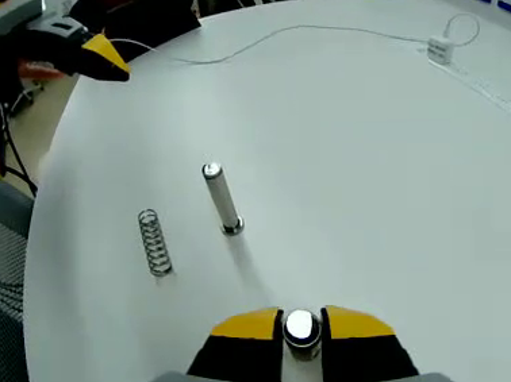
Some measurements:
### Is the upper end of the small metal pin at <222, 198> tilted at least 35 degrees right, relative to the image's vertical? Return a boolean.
False

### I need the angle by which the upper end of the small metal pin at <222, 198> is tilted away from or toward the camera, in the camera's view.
50 degrees toward the camera

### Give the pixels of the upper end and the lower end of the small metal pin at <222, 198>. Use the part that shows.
<209, 163> and <236, 234>

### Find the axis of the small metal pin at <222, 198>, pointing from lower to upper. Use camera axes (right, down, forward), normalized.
x=-0.14, y=-0.64, z=-0.76

